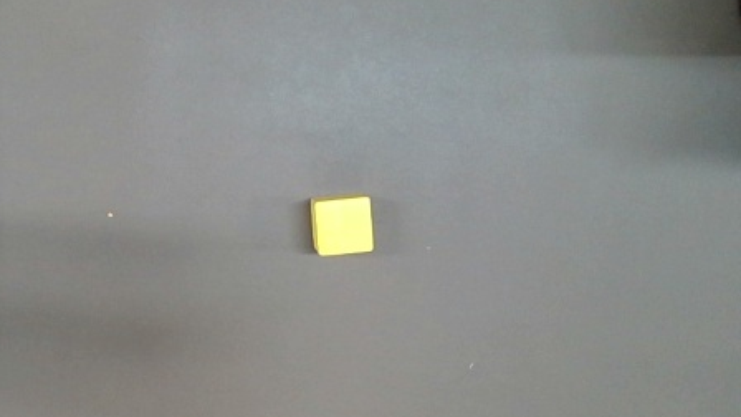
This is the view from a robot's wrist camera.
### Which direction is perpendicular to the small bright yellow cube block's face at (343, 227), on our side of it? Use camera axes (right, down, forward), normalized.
x=0.13, y=0.03, z=-0.99

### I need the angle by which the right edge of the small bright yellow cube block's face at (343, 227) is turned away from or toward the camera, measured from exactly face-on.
5 deg away.

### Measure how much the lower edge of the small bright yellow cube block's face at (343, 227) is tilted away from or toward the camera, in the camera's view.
3 deg away.

